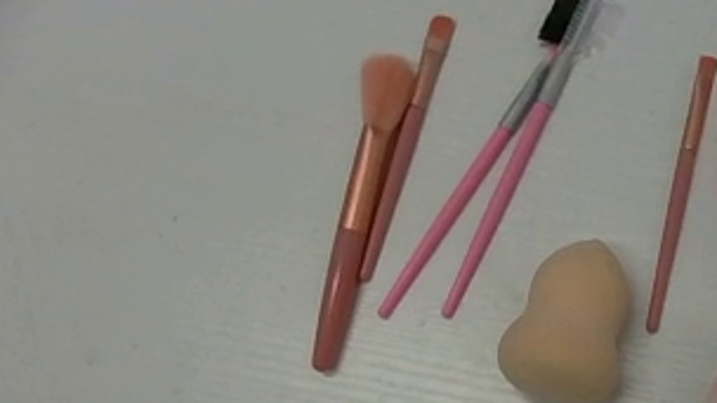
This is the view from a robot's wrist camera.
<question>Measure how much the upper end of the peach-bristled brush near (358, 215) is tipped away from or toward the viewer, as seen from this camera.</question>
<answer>Away by 14 degrees</answer>
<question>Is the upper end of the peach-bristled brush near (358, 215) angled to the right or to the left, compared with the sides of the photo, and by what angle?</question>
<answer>Right by 13 degrees</answer>
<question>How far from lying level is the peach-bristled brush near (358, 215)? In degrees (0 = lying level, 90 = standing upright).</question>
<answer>2 degrees</answer>
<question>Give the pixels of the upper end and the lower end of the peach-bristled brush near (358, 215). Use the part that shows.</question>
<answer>(395, 55) and (322, 371)</answer>
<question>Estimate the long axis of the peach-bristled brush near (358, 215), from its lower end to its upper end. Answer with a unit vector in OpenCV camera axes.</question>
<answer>x=0.23, y=-0.94, z=0.25</answer>
